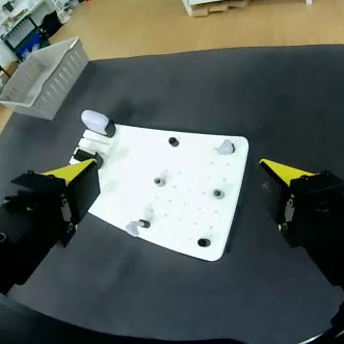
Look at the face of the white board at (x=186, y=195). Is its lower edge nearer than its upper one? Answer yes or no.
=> Yes
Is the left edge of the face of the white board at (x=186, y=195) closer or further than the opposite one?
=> Further
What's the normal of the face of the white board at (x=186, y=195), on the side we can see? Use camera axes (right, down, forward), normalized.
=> (-0.40, -0.33, -0.85)
